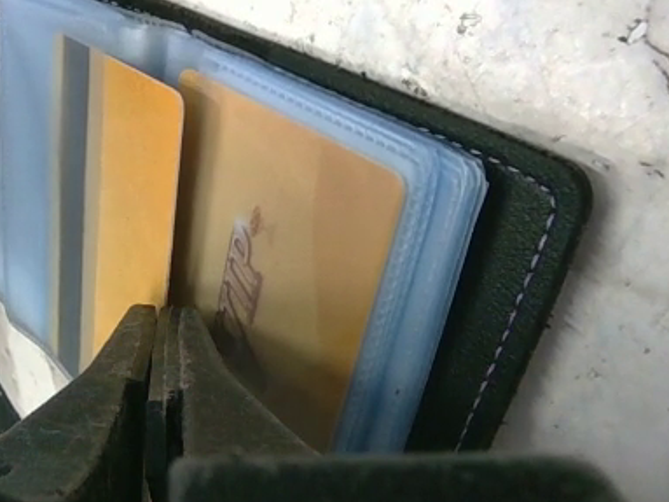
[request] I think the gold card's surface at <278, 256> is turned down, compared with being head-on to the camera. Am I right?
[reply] Yes
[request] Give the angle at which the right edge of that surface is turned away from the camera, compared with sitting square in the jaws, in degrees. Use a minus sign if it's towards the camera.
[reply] -50
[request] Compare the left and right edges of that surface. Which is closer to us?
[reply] Right
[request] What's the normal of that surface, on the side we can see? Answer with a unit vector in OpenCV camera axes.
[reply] [-0.63, 0.18, -0.75]
